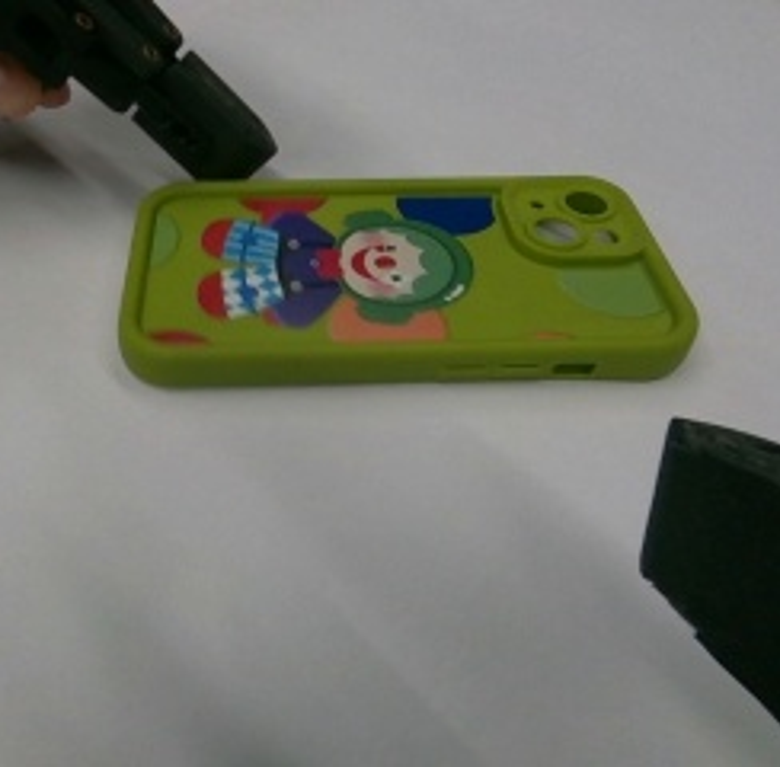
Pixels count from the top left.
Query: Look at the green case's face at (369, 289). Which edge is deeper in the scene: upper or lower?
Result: Upper
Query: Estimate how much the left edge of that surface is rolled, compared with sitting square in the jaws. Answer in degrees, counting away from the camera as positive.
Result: 3
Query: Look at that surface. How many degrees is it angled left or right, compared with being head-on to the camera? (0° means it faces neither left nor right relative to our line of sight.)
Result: 7 degrees right
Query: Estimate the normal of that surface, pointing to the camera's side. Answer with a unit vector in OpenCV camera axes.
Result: x=0.11, y=-0.63, z=-0.77
